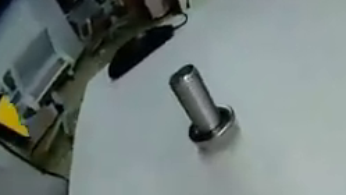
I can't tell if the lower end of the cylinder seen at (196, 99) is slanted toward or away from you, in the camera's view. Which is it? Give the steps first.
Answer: Ends: lower (213, 130); upper (179, 69)
Axis, upper to lower (right, down, forward): [0.50, 0.73, 0.46]
Result: Away.
